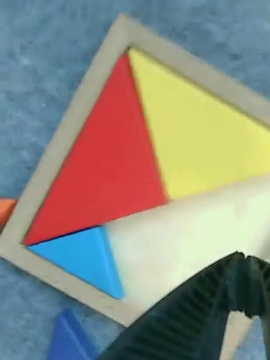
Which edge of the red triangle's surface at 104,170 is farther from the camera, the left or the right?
The left edge
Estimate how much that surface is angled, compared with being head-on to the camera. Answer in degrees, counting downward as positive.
0
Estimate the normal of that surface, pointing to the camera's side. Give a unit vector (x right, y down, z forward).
[-0.34, 0.02, -0.94]
